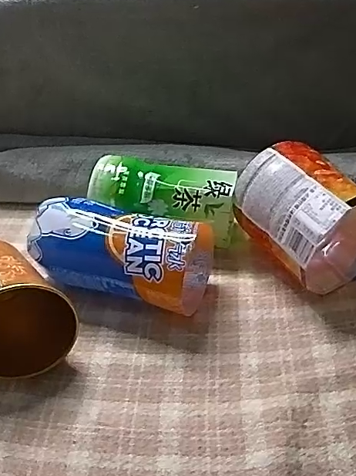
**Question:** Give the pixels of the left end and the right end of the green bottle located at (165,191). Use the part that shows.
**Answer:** (90,178) and (241,202)

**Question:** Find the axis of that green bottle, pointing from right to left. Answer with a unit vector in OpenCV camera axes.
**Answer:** (-0.97, -0.17, 0.15)

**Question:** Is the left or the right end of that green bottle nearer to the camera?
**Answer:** right

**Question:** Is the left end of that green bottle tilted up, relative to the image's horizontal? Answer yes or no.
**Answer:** yes

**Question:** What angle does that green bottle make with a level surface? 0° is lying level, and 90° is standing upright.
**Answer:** 5 degrees

